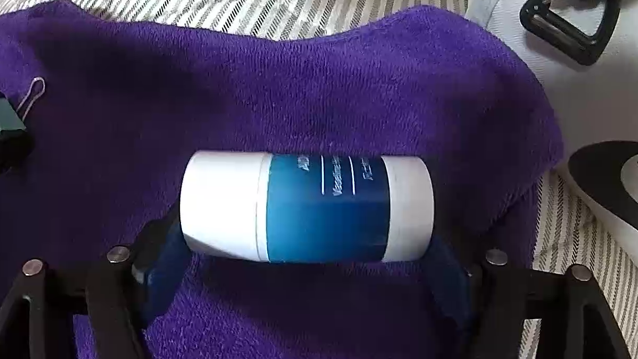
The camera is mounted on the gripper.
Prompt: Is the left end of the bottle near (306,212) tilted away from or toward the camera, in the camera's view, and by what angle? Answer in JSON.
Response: {"direction": "none", "degrees": 0}

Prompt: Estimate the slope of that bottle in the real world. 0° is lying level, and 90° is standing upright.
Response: 0 degrees

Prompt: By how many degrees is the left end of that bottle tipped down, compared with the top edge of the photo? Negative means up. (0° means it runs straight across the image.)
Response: -1

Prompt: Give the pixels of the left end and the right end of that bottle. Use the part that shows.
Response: (179,204) and (434,208)

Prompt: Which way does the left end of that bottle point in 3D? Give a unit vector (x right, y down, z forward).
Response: x=-1.00, y=-0.01, z=-0.04

